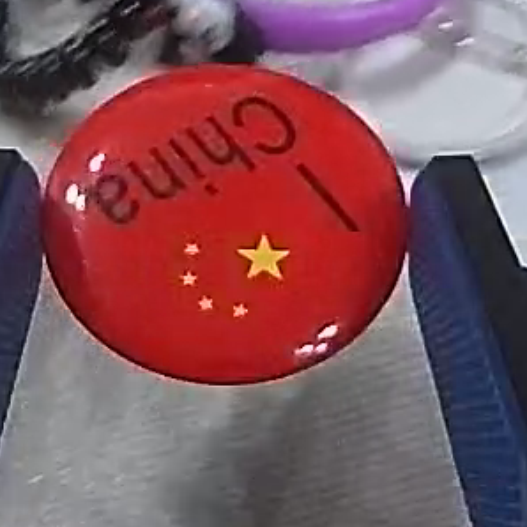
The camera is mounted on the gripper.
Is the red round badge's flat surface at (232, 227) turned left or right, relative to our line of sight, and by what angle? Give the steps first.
Normal (right, down, forward): (0.04, -0.36, -0.93)
Result: 1 degree right.

